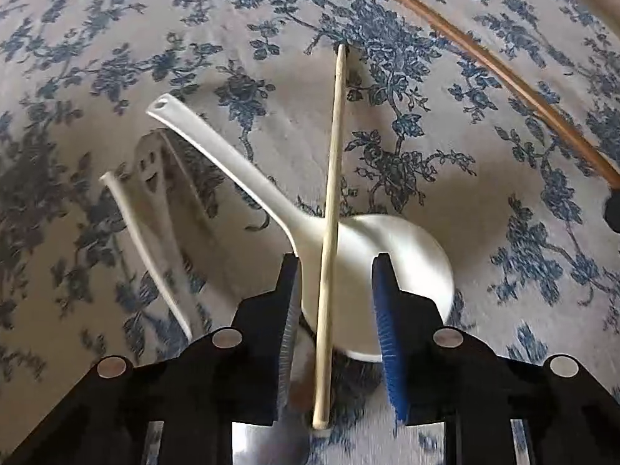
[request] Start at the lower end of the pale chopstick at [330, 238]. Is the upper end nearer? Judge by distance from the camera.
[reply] No
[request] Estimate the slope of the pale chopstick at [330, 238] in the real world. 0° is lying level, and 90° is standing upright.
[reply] 8 degrees
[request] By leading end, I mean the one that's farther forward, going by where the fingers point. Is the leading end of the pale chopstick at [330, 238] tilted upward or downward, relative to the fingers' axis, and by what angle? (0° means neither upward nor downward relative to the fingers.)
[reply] 36 degrees upward
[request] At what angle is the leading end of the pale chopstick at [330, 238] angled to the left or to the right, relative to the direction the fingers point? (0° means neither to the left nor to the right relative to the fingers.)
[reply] 3 degrees to the right
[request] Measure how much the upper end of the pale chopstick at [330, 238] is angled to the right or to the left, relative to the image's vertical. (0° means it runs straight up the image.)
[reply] 4 degrees to the right
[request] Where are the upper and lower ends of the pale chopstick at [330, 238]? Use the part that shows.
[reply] [342, 44] and [318, 429]
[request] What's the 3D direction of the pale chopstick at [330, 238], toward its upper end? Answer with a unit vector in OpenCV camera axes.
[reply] x=0.08, y=-0.87, z=0.48
